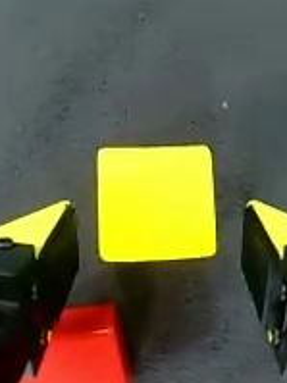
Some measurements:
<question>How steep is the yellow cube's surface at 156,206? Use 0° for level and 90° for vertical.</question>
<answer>2 deg</answer>
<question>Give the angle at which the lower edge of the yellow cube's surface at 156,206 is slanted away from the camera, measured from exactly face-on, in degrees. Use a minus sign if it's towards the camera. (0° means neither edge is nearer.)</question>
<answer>0</answer>
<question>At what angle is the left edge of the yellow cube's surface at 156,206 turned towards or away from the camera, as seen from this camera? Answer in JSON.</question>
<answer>{"direction": "towards", "degrees": 4}</answer>
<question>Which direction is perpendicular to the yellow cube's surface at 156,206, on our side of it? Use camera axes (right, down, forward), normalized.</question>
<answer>x=0.03, y=-0.04, z=-1.00</answer>
